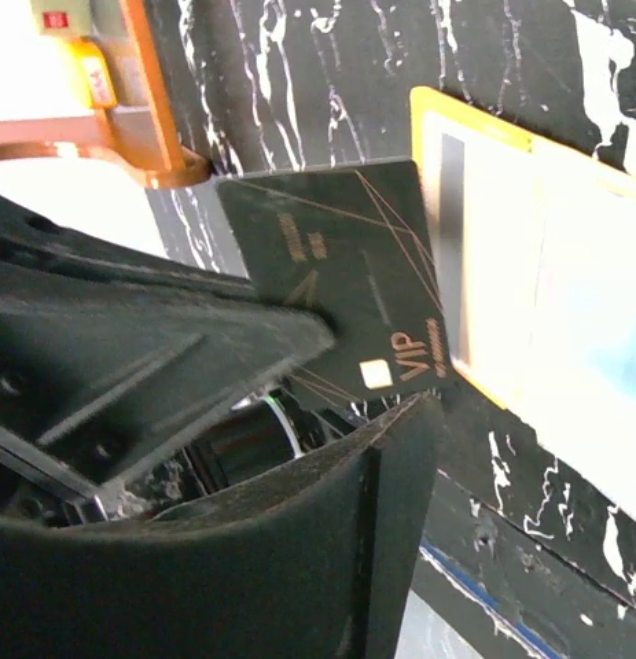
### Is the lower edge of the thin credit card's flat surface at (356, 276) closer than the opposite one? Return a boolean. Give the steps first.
Normal (right, down, forward): [-0.04, 0.53, -0.85]
Result: false

